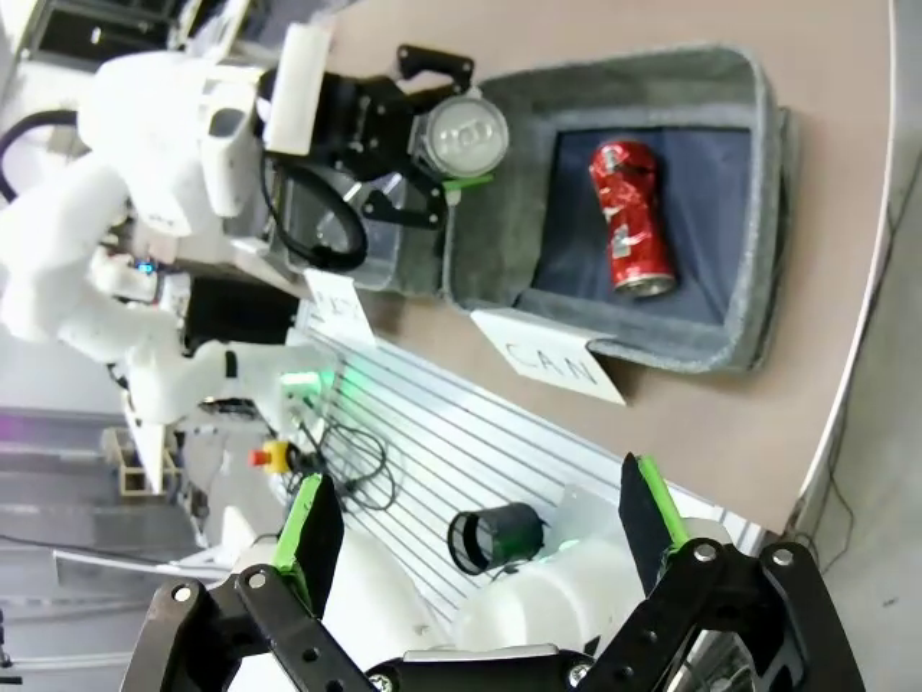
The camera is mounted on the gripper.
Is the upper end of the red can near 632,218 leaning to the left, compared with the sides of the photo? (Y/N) Y
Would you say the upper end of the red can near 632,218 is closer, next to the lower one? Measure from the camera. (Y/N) N
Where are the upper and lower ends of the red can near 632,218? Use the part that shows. 615,140 and 646,296
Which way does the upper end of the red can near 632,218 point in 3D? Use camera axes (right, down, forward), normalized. [-0.08, -0.98, 0.19]
